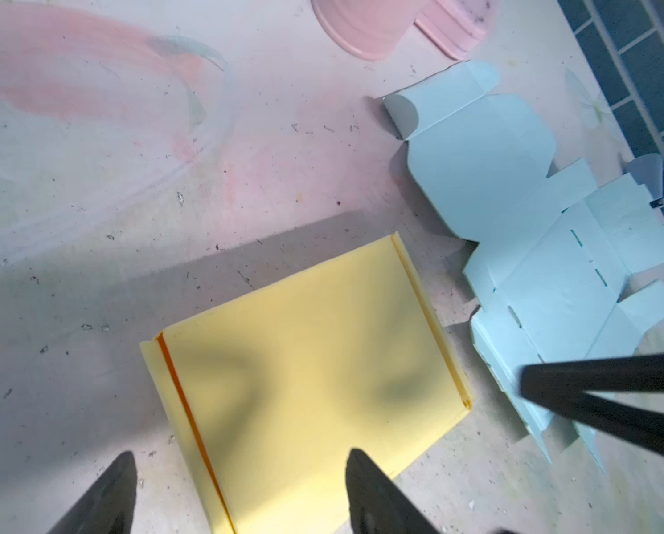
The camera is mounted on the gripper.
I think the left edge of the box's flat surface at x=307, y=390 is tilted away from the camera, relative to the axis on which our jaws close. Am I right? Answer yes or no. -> No
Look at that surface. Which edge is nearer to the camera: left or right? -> Left
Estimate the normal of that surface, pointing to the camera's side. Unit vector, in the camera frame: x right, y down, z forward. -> [0.57, -0.27, -0.77]
